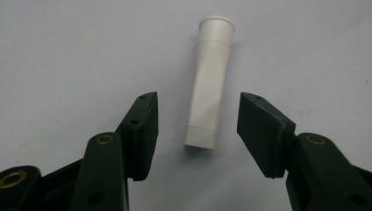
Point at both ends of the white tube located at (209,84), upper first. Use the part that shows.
(217,16) and (201,147)

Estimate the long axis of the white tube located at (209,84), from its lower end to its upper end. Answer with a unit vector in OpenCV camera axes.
[0.14, -0.98, 0.14]

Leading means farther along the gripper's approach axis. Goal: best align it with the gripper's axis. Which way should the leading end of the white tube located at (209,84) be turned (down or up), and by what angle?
Turn it 64° down

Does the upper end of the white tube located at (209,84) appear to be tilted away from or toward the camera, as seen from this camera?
Away

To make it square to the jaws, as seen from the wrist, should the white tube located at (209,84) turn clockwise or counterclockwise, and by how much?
Turn it 9° counterclockwise

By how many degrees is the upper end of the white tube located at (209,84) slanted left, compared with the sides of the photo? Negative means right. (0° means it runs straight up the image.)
-7

